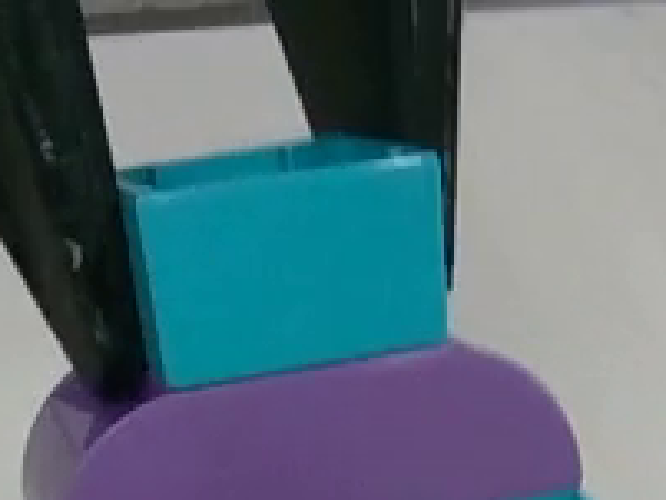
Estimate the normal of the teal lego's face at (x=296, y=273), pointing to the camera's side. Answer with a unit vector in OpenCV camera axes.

[0.27, 0.14, -0.95]

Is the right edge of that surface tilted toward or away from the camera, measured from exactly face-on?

away

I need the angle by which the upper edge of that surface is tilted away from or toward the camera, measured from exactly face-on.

toward by 9 degrees

